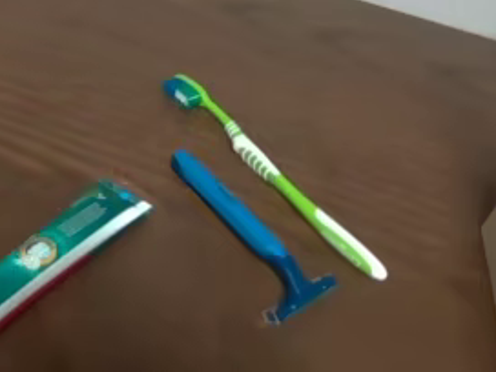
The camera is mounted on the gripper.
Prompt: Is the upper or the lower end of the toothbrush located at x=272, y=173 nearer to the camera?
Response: lower

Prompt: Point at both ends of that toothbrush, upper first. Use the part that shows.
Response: x=174, y=73 and x=379, y=282

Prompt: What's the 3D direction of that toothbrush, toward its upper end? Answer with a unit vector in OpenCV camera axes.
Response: (-0.62, -0.66, 0.43)

